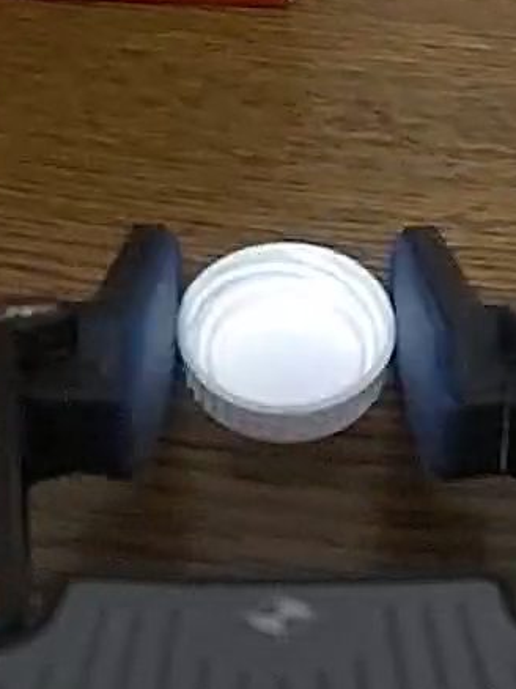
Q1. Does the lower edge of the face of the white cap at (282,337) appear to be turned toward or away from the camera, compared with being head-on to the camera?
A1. Toward.

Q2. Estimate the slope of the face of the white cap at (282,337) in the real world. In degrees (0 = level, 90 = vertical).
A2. 11 degrees.

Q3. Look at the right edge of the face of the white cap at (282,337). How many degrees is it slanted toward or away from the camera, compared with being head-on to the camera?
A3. Away by 4 degrees.

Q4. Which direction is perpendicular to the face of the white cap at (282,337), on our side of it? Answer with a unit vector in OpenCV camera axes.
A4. (0.05, -0.45, -0.89)

